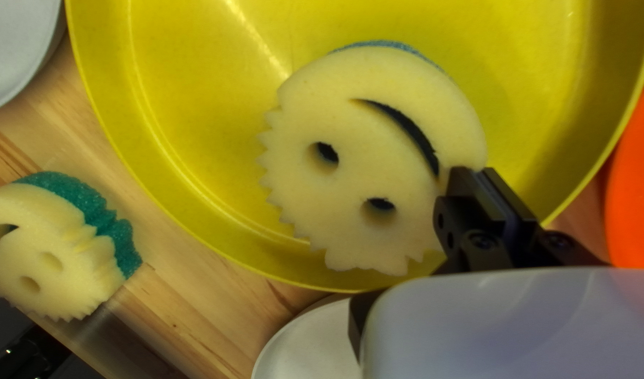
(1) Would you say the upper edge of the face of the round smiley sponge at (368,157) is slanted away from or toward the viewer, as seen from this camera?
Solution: toward
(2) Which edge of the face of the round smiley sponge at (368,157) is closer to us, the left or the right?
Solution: right
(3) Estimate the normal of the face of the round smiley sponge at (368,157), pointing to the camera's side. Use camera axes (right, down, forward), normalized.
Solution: x=-0.30, y=0.49, z=-0.82
